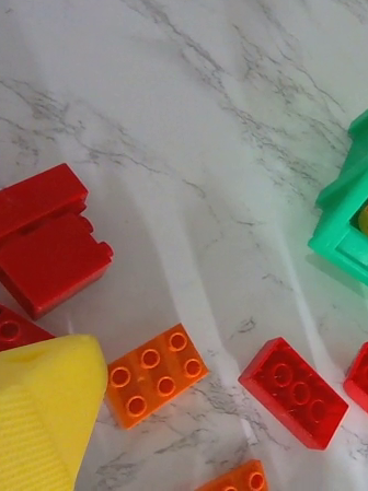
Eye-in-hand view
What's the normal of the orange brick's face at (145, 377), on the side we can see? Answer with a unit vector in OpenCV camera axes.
x=0.28, y=-0.32, z=-0.91
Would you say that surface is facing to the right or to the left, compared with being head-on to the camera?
to the right
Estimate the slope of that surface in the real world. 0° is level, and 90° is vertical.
1°
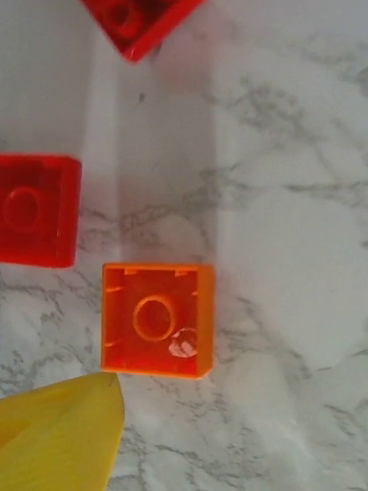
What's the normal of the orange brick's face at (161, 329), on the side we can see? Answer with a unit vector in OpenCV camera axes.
x=-0.44, y=-0.07, z=-0.89
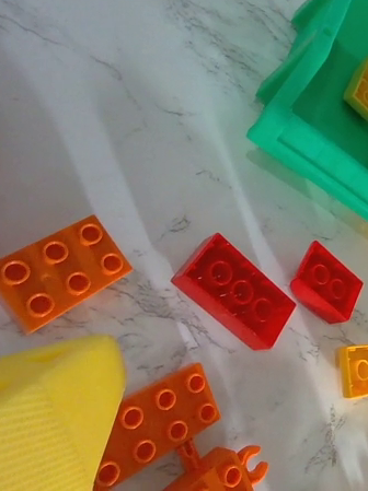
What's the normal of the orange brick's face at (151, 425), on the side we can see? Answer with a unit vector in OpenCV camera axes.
x=0.40, y=-0.26, z=-0.88
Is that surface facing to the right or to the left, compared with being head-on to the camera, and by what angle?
20° to the right
